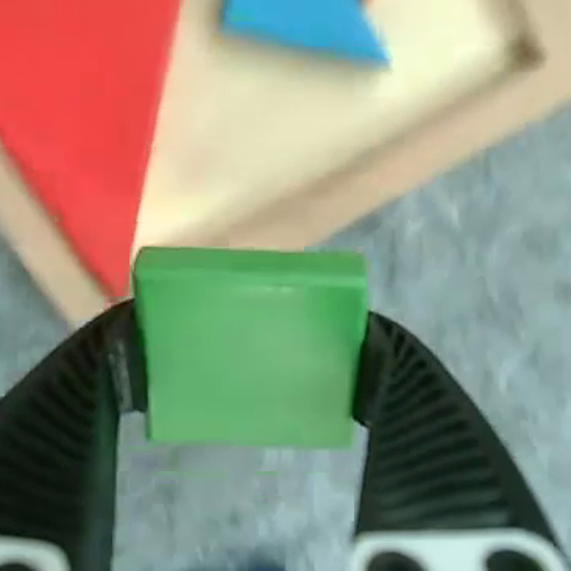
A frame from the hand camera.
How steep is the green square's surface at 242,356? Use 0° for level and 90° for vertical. 5 degrees
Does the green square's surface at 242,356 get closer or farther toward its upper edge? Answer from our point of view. Closer
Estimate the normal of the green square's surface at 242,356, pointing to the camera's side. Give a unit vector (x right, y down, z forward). (0.03, 0.50, -0.87)
